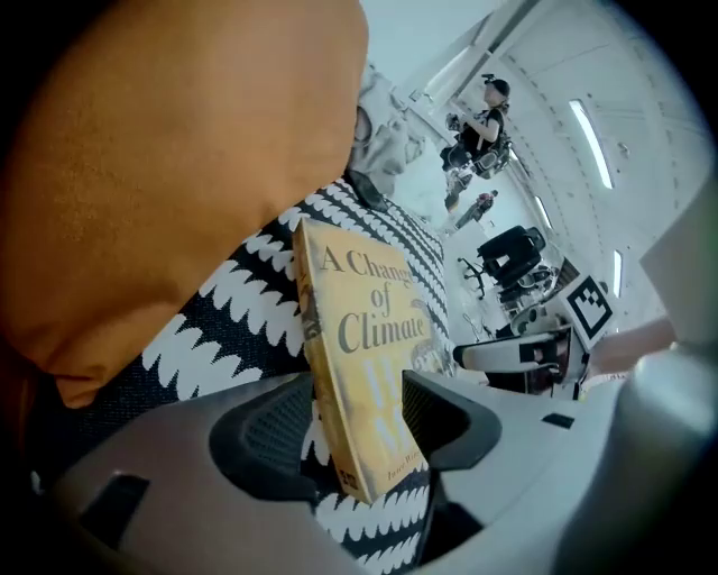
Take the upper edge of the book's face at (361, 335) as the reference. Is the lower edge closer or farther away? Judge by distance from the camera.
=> Closer.
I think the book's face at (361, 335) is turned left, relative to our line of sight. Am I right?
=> No.
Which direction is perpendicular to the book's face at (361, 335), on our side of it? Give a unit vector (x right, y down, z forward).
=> (0.58, -0.47, -0.67)
